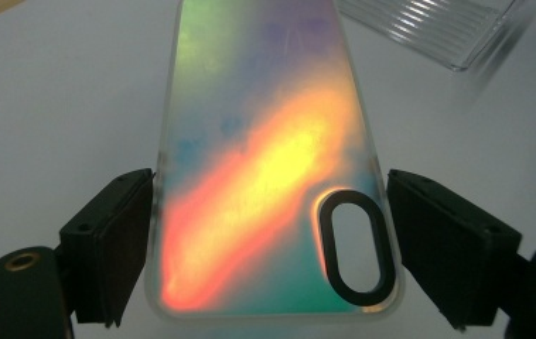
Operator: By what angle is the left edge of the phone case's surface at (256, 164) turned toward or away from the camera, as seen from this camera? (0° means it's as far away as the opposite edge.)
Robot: 2° toward the camera
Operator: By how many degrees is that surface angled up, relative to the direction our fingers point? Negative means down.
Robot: 45
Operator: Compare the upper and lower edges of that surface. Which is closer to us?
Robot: the lower edge
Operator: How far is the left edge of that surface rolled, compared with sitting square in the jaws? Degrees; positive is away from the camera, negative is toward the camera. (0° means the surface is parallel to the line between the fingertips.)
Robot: 1
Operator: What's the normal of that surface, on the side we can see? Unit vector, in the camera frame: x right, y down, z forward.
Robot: (0.07, -0.46, -0.88)
